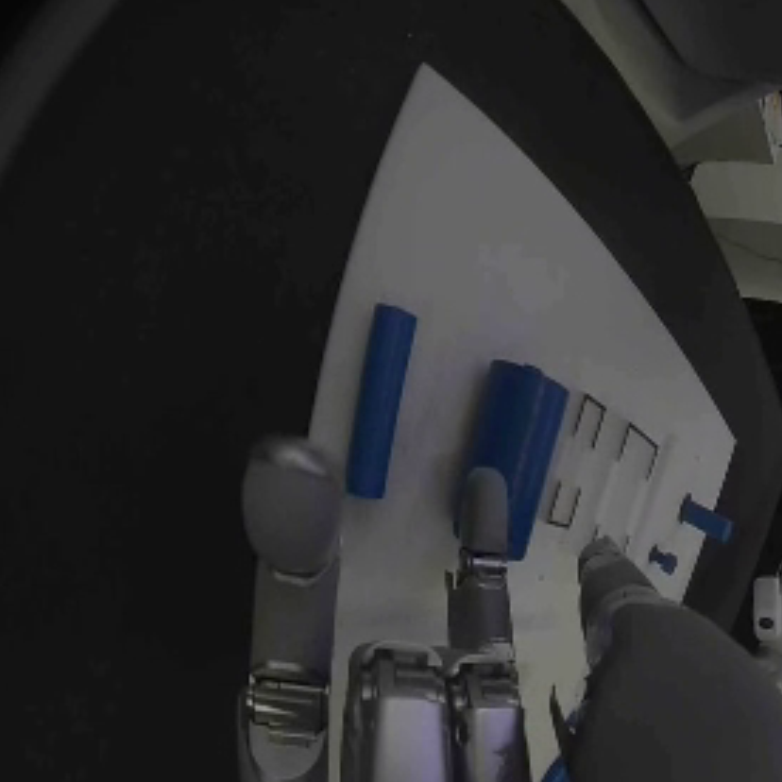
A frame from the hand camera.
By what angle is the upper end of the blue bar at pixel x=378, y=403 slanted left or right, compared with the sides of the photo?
Right by 11 degrees.
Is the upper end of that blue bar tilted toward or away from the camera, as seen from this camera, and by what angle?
Toward by 1 degree.
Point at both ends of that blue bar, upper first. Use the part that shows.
x=398, y=308 and x=362, y=498
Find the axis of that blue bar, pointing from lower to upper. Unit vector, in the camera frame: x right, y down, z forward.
(0.23, -0.97, 0.01)
